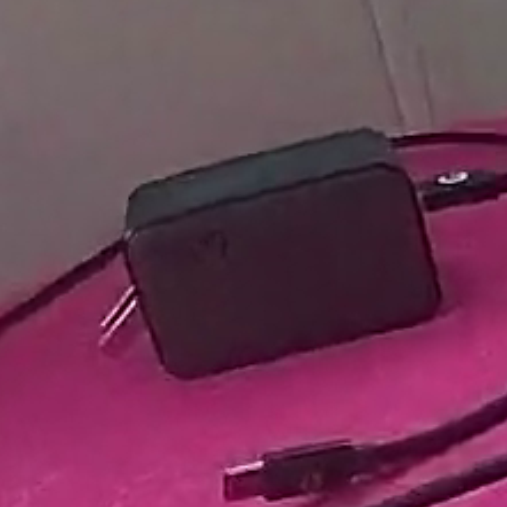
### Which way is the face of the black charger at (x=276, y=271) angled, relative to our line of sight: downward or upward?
Down.

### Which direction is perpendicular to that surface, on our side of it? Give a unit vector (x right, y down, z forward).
x=0.04, y=0.26, z=-0.96

